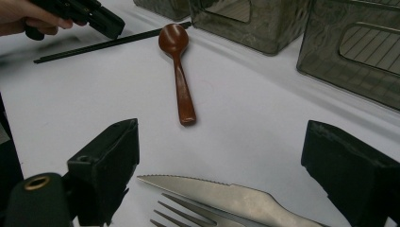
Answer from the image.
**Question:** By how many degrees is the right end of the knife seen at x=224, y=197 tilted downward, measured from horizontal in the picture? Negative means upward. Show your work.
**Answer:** Ends: right x=325, y=225; left x=139, y=173
Result: 15

